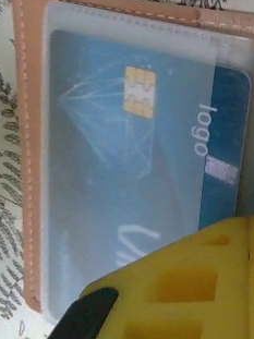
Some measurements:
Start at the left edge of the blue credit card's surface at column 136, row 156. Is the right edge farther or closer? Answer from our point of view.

closer

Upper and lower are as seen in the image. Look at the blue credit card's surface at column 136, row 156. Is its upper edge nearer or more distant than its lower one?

nearer

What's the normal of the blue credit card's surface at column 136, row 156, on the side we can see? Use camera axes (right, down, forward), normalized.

(-0.66, 0.32, -0.68)

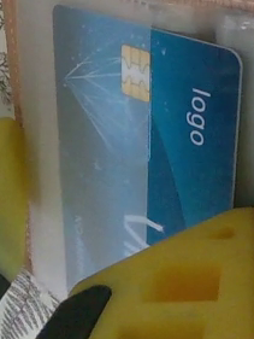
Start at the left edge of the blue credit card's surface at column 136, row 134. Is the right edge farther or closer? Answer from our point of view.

closer

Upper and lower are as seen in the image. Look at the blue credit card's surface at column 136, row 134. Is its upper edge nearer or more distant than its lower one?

nearer

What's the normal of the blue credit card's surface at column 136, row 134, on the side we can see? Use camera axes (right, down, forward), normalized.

(-0.73, 0.34, -0.59)

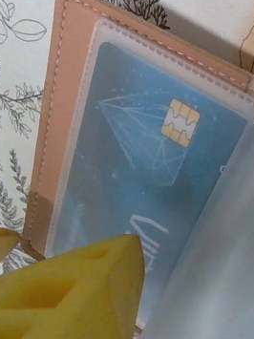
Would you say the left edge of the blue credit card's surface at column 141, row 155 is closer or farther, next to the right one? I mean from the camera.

farther

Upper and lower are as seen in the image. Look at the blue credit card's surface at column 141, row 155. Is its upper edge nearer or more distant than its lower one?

nearer

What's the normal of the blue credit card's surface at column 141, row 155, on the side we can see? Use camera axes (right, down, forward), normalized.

(-0.61, 0.39, -0.69)

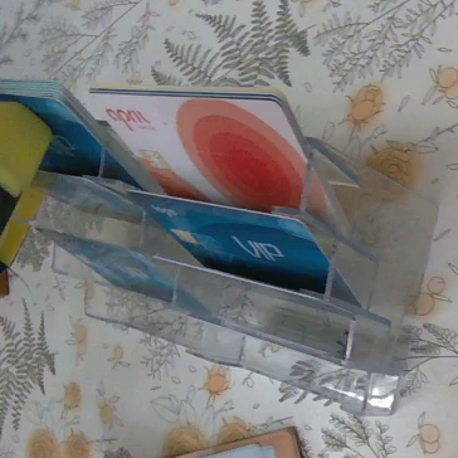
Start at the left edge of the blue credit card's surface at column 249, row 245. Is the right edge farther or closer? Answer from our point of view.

closer

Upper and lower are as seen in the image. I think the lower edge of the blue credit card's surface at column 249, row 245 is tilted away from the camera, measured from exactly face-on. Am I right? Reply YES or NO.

YES

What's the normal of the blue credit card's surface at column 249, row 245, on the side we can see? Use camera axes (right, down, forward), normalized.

(-0.51, 0.78, -0.35)

